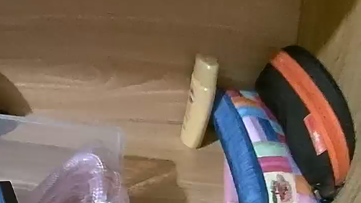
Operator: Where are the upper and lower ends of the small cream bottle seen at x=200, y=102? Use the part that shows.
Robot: x=207, y=55 and x=189, y=147
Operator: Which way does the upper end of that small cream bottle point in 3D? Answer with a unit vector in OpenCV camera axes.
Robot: [0.17, -0.86, -0.49]
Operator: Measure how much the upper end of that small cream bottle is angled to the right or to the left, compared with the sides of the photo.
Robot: Right by 11°
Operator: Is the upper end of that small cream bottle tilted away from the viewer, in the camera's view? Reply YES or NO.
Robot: NO
